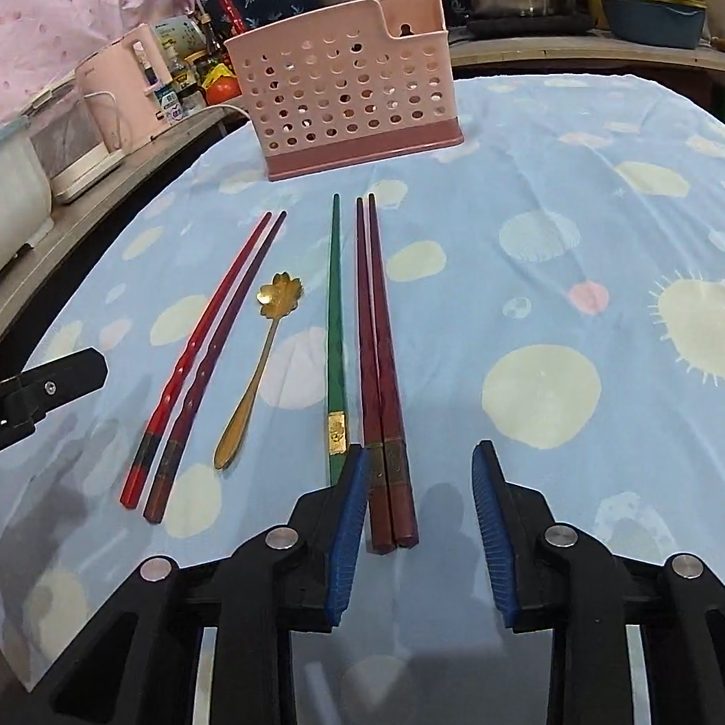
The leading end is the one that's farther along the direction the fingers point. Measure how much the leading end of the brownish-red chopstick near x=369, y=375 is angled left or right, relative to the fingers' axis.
9° left
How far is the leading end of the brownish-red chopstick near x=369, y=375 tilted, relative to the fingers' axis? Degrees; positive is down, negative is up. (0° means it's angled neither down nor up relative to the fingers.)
-31
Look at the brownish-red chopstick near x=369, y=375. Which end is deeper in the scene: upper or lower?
Upper
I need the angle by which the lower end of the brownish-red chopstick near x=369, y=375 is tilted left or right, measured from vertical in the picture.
4° right
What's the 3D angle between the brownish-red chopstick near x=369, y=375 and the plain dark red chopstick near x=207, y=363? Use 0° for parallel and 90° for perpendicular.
10°
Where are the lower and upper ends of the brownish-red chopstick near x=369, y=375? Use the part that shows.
x=385, y=553 and x=359, y=197
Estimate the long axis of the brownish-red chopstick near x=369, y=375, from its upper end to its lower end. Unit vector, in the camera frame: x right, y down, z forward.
[0.04, 0.73, -0.68]
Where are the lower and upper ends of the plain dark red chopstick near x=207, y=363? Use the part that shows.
x=150, y=522 and x=285, y=212
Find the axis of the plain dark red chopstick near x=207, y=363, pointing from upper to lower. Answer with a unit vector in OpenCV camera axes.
[-0.13, 0.75, -0.64]
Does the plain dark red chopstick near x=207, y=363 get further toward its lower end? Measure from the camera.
No
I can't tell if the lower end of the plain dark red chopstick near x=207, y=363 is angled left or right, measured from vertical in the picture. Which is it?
Left
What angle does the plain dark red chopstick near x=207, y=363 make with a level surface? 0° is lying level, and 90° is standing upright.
1°
